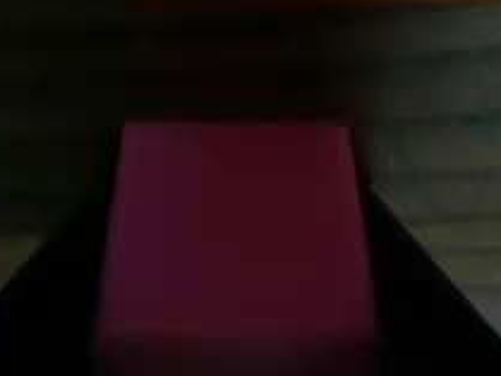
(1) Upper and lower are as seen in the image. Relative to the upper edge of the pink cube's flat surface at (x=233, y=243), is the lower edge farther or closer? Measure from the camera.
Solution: Closer
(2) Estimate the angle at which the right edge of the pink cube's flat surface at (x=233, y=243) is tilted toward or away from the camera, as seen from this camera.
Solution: Away by 4°
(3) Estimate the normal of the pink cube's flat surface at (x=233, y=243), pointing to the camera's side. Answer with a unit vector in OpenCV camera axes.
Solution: (0.07, -0.64, -0.77)
